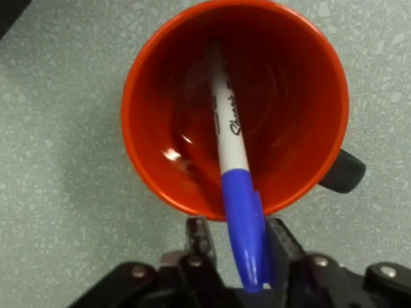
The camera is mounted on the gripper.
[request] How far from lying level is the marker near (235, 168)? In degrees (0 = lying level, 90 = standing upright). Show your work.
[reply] Ends: upper (214, 43); lower (256, 291)
Axis, lower to upper (right, down, forward): (-0.12, -0.84, 0.53)
Up: (0.02, 0.25, -0.97)
Result: 46°.
